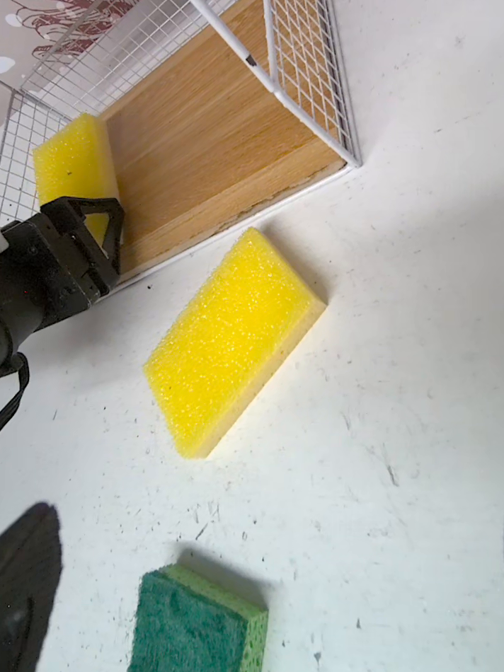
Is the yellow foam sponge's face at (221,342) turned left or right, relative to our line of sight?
Left
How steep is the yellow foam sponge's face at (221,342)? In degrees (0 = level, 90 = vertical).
1°
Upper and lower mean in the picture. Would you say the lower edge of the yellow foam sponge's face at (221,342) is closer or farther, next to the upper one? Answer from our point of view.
Closer
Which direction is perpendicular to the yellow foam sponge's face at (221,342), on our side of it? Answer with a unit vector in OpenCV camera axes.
x=-0.63, y=-0.18, z=-0.75
